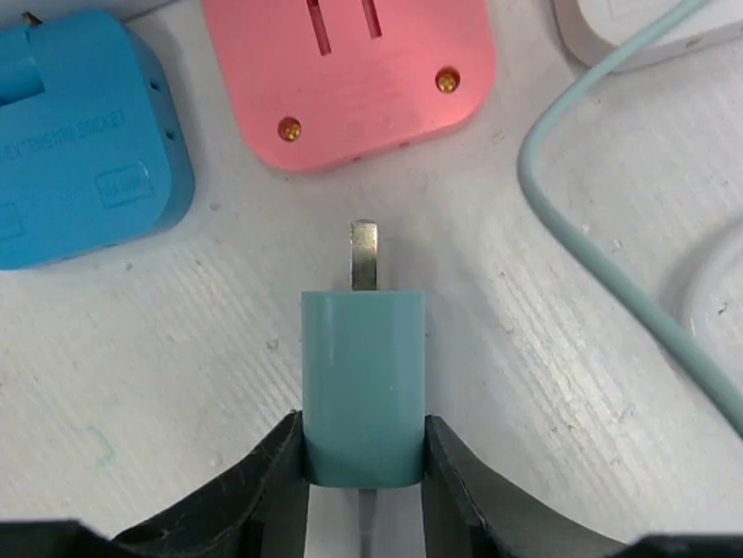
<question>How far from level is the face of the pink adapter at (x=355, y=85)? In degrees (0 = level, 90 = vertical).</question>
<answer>5 degrees</answer>
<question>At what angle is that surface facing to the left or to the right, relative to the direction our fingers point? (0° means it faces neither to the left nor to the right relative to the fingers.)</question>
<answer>4 degrees left</answer>
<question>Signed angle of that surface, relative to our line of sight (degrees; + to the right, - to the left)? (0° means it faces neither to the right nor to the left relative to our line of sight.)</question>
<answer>-5</answer>
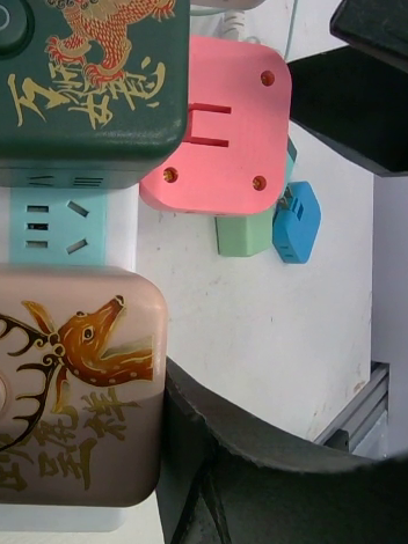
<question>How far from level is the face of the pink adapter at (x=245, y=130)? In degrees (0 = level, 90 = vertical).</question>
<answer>34 degrees</answer>
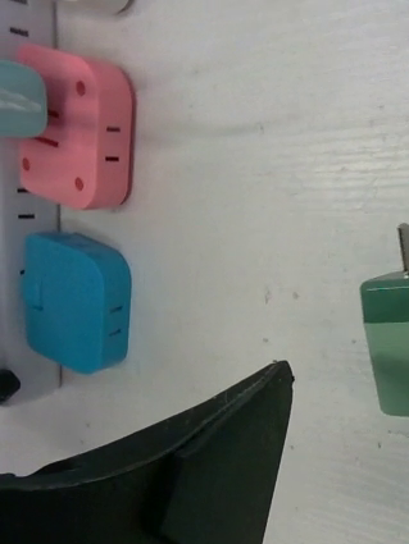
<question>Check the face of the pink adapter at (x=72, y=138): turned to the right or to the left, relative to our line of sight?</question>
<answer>left</answer>
